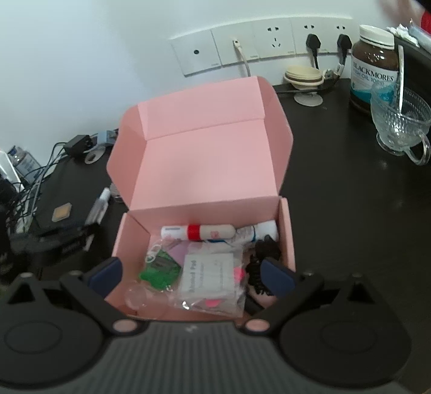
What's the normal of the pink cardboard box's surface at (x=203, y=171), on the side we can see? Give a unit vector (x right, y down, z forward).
(-0.23, -0.50, -0.84)

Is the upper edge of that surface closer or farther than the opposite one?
Farther.

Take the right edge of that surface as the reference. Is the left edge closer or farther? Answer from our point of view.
Farther.

